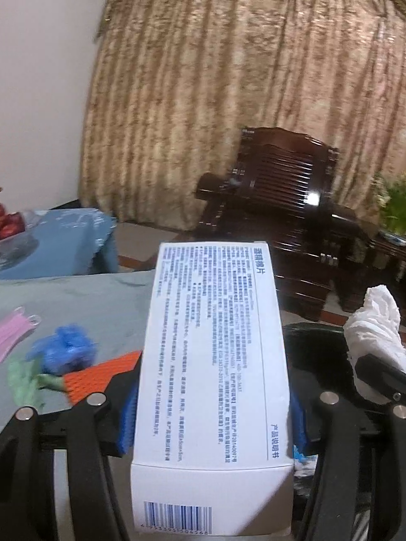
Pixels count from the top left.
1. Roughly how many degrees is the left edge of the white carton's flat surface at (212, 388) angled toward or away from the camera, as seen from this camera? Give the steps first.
Normal (right, down, forward): [-0.03, -0.63, -0.77]
Result: 0°.
